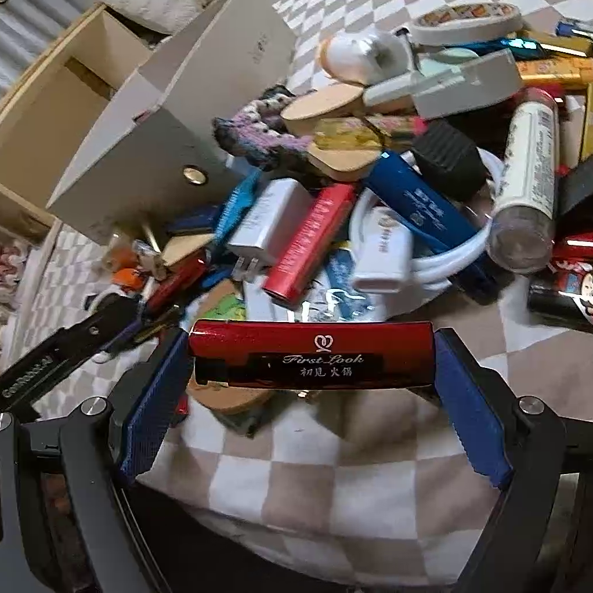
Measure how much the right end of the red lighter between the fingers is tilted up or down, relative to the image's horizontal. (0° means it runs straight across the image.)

1° up

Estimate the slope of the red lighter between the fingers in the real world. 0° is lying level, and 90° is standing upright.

32°

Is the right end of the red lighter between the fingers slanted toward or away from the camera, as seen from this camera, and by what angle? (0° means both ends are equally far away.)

3° toward

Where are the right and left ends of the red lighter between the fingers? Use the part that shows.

(435, 351) and (188, 354)

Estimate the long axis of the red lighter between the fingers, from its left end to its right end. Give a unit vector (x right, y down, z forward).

(1.00, -0.02, -0.09)

